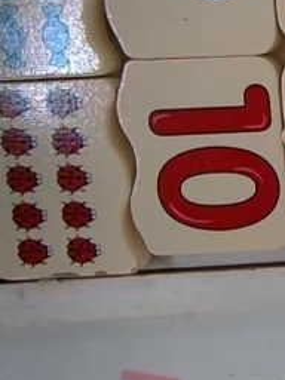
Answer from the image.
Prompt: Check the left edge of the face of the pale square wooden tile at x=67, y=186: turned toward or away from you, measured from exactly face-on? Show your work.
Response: Normal (right, down, forward): [-0.45, 0.29, -0.84]
Result: Away from me.

